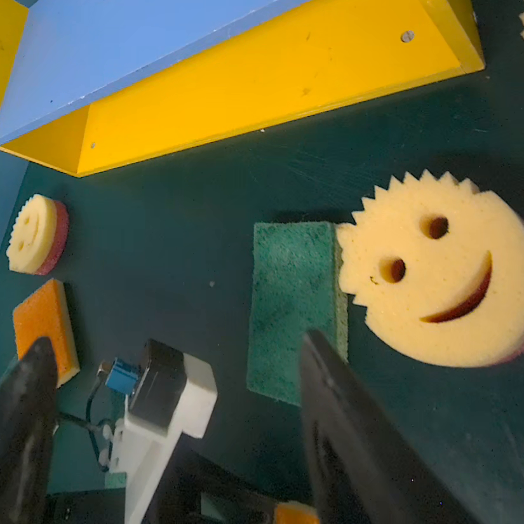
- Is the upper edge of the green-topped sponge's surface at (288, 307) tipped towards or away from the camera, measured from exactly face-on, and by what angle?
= 5 degrees away.
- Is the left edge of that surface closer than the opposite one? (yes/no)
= No.
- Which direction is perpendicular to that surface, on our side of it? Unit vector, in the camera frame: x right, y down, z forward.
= x=-0.58, y=-0.14, z=-0.80
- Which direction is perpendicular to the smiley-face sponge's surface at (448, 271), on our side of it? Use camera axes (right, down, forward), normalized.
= x=-0.56, y=-0.15, z=-0.82
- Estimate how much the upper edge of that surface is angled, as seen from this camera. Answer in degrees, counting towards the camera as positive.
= -8
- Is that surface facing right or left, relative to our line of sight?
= Left.
